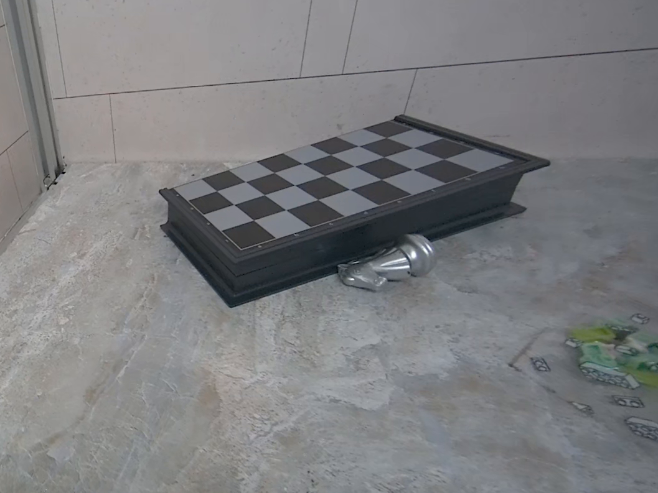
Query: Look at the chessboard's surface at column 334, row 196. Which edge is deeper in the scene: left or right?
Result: The right edge.
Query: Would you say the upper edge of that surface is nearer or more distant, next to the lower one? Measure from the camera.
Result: More distant.
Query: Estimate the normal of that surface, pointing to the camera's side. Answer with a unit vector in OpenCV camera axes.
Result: [0.15, -0.82, -0.55]
